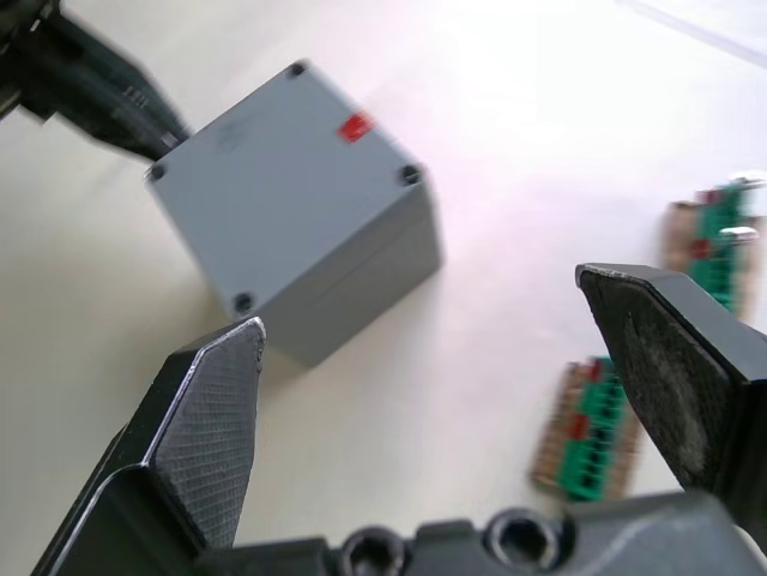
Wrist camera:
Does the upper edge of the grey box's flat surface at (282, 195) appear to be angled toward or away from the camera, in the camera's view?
Away.
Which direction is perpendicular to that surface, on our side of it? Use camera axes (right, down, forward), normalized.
x=-0.13, y=-0.42, z=-0.90
